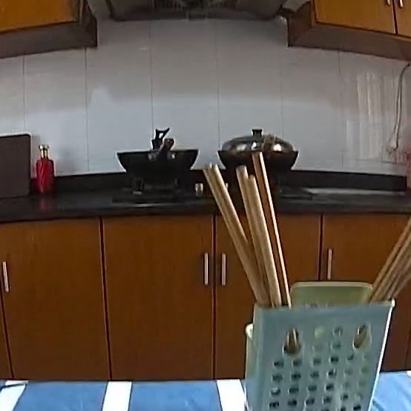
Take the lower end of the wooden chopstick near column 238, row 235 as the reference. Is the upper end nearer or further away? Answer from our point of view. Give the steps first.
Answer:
Ends: upper column 209, row 165; lower column 265, row 306
Axis, lower to upper (right, down, forward): (-0.36, -0.83, -0.42)
Result: Nearer
